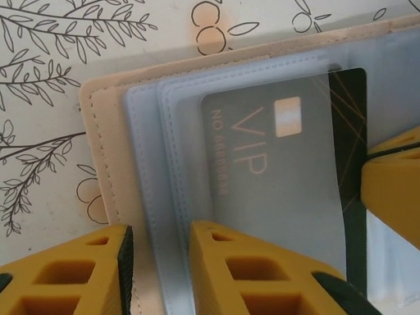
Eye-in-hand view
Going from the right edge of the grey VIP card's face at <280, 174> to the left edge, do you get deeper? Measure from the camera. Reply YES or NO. NO
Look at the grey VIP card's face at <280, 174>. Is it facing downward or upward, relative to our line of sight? Down
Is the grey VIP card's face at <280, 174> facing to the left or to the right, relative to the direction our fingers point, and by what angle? 11 deg right
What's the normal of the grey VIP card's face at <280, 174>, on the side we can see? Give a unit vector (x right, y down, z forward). x=0.32, y=0.28, z=-0.90
